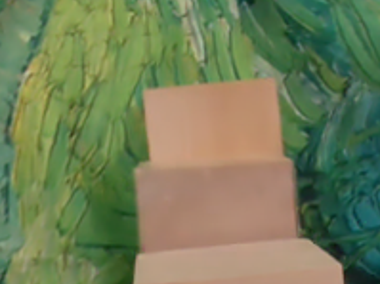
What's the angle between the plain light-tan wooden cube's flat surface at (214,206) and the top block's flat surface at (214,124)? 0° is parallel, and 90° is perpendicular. 4 deg.
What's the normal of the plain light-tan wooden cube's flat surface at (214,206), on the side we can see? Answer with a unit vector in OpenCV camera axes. [-0.01, -0.09, -1.00]
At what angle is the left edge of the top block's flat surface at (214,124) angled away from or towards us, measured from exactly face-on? 1 deg towards.
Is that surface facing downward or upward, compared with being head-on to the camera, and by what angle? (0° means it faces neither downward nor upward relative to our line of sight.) 10 deg up.
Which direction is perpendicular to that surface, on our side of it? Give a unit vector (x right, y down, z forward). [-0.01, -0.15, -0.99]
